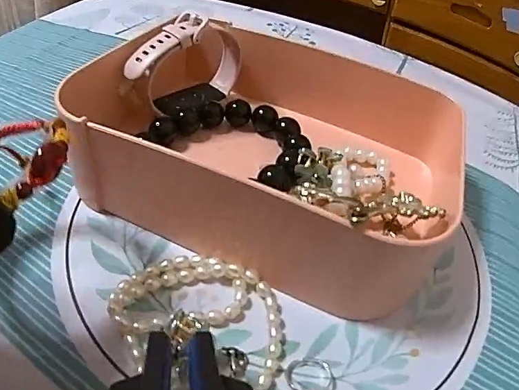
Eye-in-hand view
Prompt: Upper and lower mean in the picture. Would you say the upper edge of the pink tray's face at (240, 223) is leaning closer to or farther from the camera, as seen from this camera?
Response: closer

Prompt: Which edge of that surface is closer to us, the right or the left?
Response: right

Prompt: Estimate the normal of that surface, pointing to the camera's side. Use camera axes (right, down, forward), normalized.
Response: (-0.39, 0.58, -0.71)

